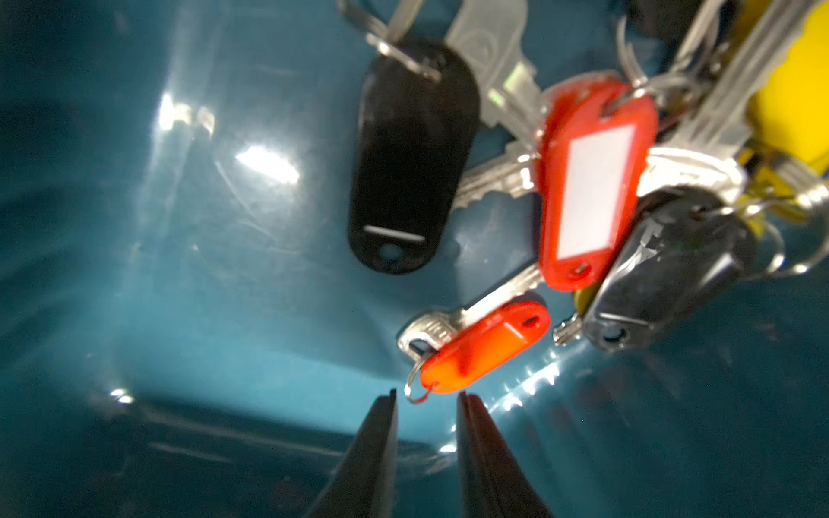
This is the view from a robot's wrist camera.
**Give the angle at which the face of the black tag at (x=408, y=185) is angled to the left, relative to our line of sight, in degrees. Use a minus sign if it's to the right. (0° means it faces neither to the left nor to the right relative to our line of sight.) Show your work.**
Normal (right, down, forward): [0.04, 0.62, -0.78]
Result: -2

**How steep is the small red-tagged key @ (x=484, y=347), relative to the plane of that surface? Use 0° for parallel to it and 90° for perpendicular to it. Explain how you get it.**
Ends: right (x=545, y=308); left (x=423, y=387)
Axis, left to right (right, down, forward): [0.78, -0.57, -0.25]
Other normal: [0.04, 0.62, -0.78]
Result: 7 deg

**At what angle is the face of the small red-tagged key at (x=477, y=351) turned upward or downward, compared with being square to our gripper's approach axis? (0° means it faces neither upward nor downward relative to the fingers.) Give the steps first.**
Normal (right, down, forward): [0.08, 0.51, -0.86]
Fingers: [0.02, -0.48, 0.88]
Result: 2 deg down

